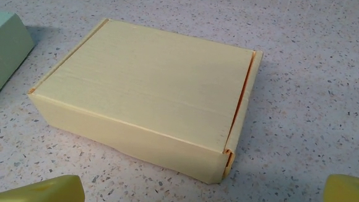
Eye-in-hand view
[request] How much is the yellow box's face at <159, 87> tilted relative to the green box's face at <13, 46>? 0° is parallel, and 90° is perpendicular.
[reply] 89°
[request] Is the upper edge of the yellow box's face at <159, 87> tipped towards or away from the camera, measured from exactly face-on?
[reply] away
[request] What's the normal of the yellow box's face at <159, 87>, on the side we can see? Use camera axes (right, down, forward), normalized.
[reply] (-0.05, -0.63, -0.78)
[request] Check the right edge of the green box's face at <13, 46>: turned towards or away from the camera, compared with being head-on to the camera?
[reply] away
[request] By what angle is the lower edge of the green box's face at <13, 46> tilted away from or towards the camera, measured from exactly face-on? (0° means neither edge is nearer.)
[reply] 2° away
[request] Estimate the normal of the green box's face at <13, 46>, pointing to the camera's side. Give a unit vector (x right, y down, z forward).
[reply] (0.99, 0.09, -0.11)
